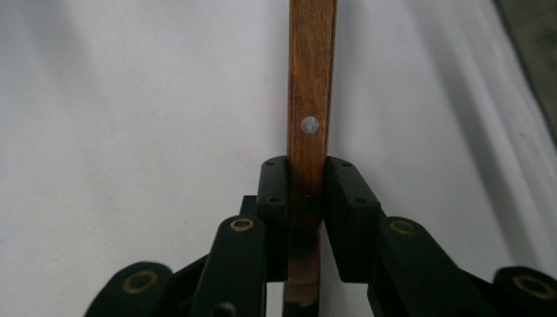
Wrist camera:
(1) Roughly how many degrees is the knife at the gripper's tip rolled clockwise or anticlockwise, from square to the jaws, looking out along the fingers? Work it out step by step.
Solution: Ends: upper (313, 0); lower (300, 315)
Axis, lower to upper (right, down, forward): x=0.03, y=-0.99, z=-0.14
Fingers: x=-0.01, y=-0.31, z=0.95
Result: 1° clockwise.
